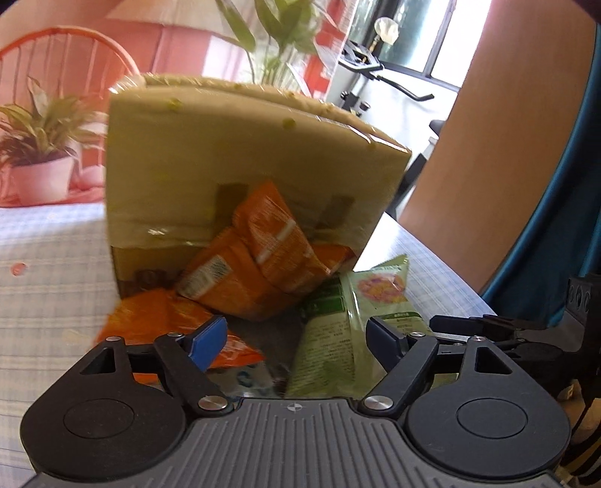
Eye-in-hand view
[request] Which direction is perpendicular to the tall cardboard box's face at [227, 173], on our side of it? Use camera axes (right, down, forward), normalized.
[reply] [0.36, 0.62, -0.70]
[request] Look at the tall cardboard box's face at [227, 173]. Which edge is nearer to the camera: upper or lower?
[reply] Upper.
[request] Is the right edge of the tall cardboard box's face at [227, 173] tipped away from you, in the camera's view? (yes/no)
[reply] Yes.
